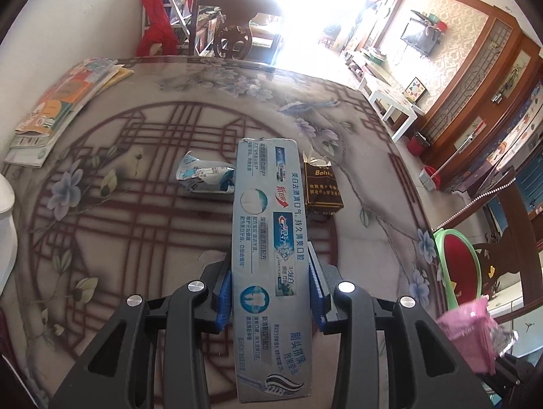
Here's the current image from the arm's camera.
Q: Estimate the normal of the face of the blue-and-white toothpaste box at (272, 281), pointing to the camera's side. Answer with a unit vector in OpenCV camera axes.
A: [0.15, -0.34, -0.93]
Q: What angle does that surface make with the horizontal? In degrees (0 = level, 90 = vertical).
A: 12°
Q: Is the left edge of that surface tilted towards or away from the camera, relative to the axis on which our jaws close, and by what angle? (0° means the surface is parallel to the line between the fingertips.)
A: towards by 8°
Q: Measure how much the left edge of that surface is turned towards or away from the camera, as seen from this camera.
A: towards by 9°
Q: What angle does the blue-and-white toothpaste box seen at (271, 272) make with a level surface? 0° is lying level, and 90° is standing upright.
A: 10°
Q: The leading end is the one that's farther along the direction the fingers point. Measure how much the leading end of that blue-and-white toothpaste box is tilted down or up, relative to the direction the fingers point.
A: up by 52°
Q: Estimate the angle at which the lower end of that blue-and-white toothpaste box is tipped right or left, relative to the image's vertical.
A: 0°
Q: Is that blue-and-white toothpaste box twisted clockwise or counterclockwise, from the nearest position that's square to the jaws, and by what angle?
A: 0°
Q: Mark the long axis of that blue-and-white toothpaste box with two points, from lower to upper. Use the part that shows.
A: (270, 403) and (272, 138)
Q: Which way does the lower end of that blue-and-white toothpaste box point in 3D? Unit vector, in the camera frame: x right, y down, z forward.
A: [0.00, 0.94, -0.35]
